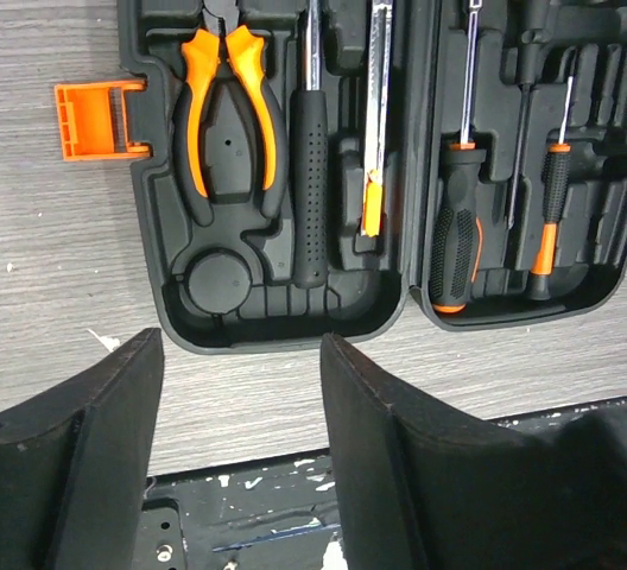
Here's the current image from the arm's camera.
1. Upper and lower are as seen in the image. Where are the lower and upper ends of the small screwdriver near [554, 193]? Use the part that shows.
[540, 301] and [570, 75]
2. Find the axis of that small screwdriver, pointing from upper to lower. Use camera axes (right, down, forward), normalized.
x=0.00, y=0.96, z=0.27
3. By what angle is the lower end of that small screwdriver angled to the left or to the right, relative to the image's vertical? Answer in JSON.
{"direction": "left", "degrees": 8}
